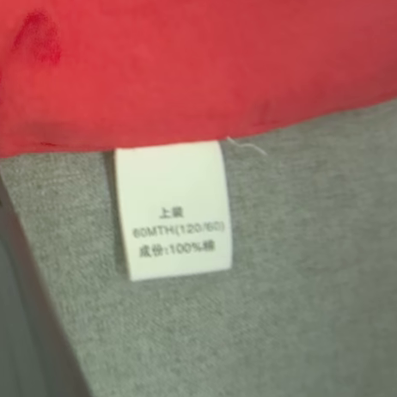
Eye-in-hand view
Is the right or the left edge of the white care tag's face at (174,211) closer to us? Left.
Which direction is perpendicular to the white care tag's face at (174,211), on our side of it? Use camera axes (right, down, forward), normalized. [0.55, 0.06, -0.84]
